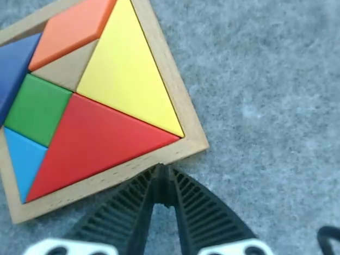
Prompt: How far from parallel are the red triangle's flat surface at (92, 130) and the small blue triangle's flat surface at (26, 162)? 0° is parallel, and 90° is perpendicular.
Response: 5 degrees.

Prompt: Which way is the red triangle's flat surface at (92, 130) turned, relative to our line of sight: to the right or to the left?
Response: Left.

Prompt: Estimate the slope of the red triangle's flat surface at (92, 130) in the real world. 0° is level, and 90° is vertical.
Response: 3 degrees.

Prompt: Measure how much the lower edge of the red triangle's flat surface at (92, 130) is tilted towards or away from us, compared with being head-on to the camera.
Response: Towards by 4 degrees.

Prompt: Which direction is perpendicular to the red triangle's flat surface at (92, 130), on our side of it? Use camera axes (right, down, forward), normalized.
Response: (-0.20, -0.07, -0.98)

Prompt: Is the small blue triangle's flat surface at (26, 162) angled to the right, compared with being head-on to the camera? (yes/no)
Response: No.

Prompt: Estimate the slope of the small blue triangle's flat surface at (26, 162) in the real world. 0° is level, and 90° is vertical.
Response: 4 degrees.

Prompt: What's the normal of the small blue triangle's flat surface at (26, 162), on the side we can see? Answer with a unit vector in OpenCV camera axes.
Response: (-0.13, -0.12, -0.98)

